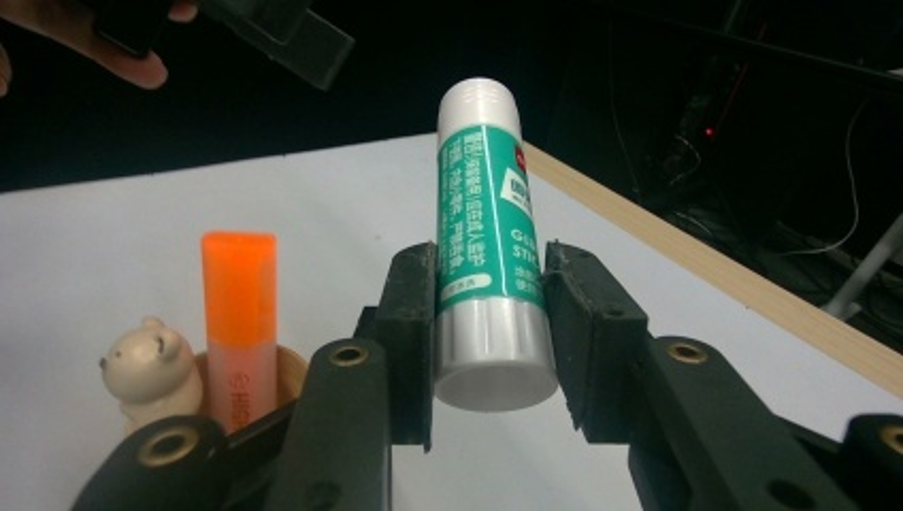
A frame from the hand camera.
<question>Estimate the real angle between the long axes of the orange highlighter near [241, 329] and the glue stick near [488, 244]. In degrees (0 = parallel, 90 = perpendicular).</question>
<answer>60°</answer>
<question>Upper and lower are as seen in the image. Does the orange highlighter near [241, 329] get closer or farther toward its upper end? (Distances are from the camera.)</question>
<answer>closer</answer>
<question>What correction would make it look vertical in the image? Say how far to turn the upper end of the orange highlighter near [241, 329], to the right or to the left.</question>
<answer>turn it to the right by 3°</answer>
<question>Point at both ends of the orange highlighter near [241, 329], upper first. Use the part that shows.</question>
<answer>[237, 232] and [245, 430]</answer>
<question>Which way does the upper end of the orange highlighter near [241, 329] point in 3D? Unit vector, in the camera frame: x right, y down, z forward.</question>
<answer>[0.15, -0.90, -0.40]</answer>
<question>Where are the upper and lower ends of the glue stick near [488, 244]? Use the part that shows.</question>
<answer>[481, 77] and [495, 410]</answer>
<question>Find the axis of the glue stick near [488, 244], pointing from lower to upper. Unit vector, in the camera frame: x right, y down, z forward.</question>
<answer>[0.01, -0.81, 0.58]</answer>
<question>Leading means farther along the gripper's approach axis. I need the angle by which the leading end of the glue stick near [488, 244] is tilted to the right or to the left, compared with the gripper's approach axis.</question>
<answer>to the right by 1°</answer>
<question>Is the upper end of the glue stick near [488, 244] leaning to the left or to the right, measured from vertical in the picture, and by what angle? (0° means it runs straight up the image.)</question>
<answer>to the left by 2°</answer>
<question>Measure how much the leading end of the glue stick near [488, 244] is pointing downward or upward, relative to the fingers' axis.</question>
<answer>upward by 36°</answer>
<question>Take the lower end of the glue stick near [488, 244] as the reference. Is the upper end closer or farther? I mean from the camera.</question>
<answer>farther</answer>
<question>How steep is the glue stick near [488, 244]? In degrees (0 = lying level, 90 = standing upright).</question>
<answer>18°</answer>
